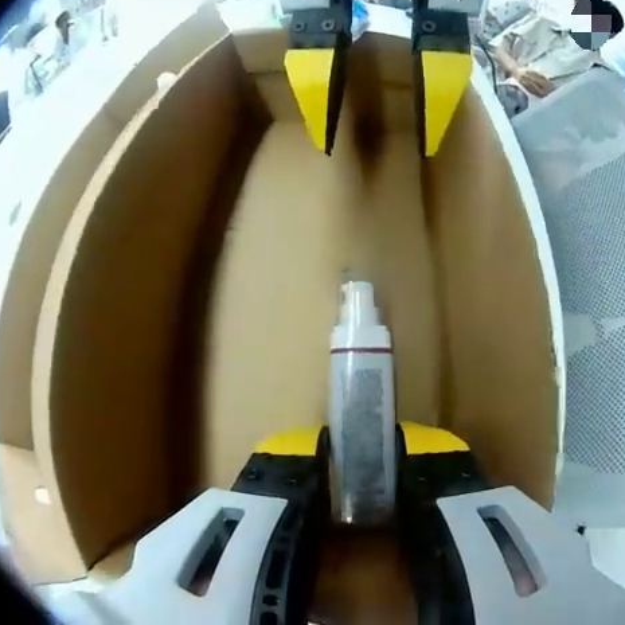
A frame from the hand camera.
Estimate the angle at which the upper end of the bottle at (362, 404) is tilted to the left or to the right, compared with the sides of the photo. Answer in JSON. {"direction": "left", "degrees": 1}
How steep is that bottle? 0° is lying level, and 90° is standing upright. 6 degrees
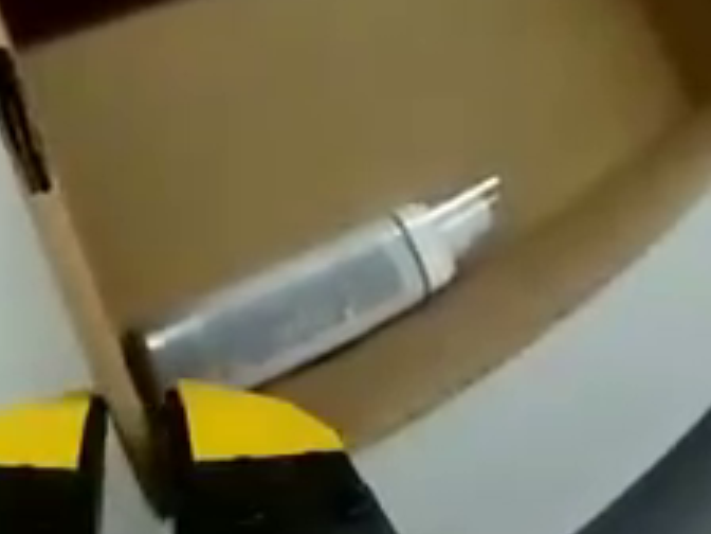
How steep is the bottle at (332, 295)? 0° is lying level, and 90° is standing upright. 1 degree
